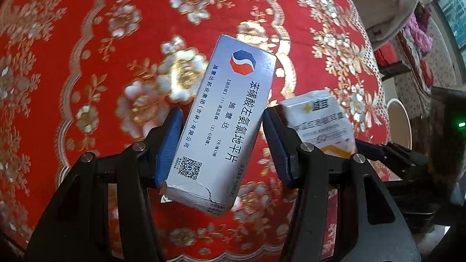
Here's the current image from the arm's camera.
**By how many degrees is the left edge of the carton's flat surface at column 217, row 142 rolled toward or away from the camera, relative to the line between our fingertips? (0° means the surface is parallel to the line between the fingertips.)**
toward the camera by 9 degrees

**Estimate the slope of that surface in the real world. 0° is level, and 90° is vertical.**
5 degrees

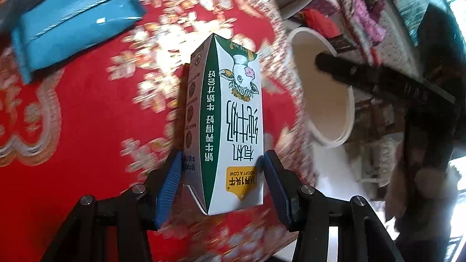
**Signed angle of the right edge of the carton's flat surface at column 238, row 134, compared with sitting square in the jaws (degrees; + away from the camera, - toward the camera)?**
30

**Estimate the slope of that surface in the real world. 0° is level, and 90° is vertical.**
4 degrees

